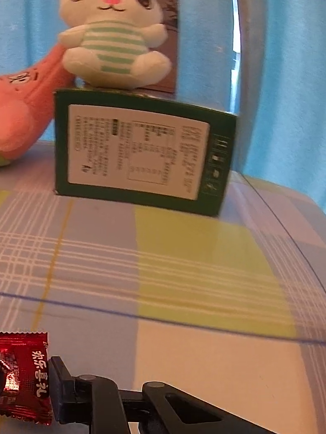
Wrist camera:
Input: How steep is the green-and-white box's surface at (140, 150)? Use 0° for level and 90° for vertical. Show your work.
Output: Normal (right, down, forward): x=0.11, y=0.41, z=-0.90
Up: x=0.21, y=-0.87, z=-0.46
Result: 86 degrees
